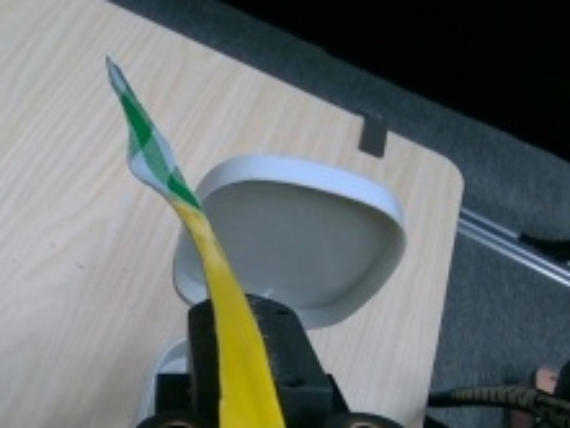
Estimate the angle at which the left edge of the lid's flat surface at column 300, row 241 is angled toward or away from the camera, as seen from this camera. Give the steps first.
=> Normal (right, down, forward): x=-0.02, y=0.74, z=-0.67
Result: 1 degree away.
